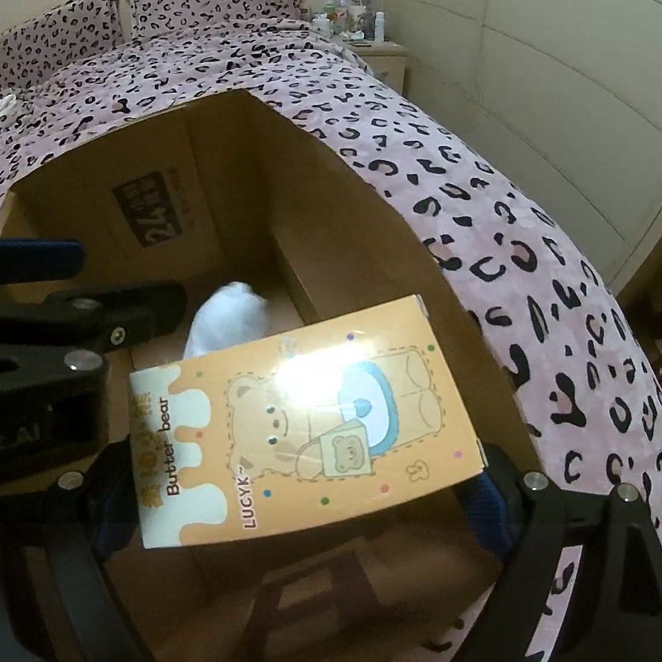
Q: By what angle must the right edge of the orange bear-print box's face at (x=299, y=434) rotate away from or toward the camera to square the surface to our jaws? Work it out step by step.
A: Normal (right, down, forward): [-0.04, -0.41, -0.91]
Line between the fingertips: [1.00, 0.00, 0.08]
Result: turn it 6° away from the camera
